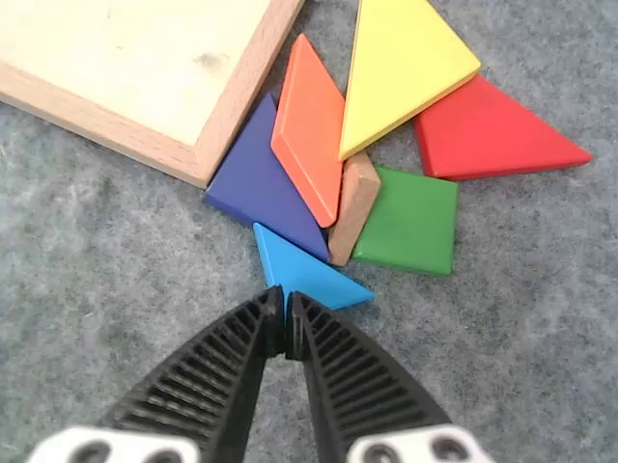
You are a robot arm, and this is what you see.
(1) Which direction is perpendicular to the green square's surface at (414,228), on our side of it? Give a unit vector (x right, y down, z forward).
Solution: [0.12, -0.21, -0.97]
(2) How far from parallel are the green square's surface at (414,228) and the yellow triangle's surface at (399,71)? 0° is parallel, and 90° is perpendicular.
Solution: 2°
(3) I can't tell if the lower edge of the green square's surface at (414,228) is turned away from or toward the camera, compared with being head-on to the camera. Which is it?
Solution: toward the camera
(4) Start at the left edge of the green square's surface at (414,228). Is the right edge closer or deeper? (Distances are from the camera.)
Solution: deeper
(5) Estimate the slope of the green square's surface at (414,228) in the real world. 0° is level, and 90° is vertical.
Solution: 1°
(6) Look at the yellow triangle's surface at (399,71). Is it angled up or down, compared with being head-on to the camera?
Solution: up
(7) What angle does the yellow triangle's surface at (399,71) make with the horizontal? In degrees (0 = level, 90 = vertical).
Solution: 1°
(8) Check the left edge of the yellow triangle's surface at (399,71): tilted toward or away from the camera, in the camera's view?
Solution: toward the camera
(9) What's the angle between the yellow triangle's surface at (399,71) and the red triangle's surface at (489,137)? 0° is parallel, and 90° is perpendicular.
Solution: 4°
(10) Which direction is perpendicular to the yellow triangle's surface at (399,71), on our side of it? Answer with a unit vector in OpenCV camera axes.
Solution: [0.15, -0.21, -0.97]
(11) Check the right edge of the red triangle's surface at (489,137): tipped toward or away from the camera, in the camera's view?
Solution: away from the camera
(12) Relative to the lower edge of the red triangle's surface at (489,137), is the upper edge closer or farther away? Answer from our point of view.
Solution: farther away
